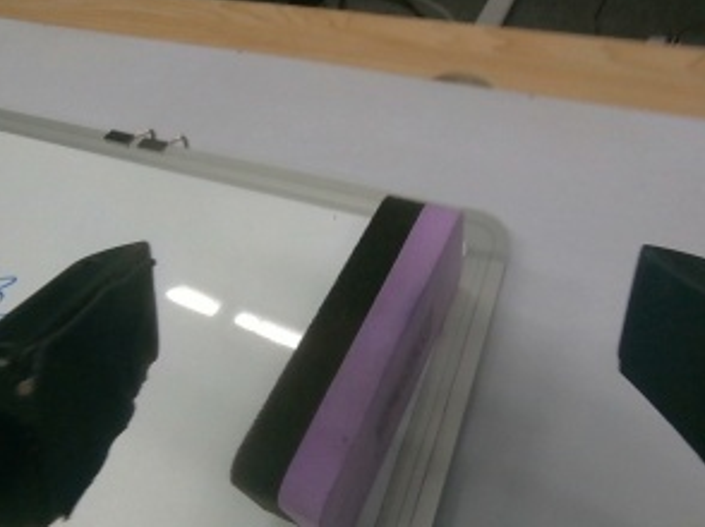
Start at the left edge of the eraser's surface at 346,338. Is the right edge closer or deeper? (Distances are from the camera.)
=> closer
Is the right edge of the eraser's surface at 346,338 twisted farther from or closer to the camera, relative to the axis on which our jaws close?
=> closer
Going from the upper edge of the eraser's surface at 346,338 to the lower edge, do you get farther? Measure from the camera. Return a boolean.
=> false
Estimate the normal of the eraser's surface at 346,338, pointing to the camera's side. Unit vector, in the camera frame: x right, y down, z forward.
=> (-0.14, -0.58, -0.81)
